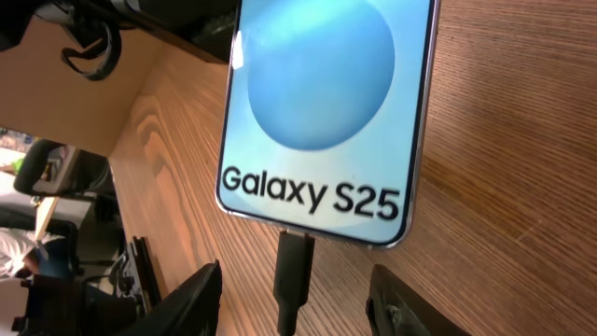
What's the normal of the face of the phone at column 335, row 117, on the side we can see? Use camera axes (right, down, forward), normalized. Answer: (-0.46, -0.06, -0.89)
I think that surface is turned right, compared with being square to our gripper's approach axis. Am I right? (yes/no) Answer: No.
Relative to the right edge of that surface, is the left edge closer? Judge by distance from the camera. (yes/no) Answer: No.
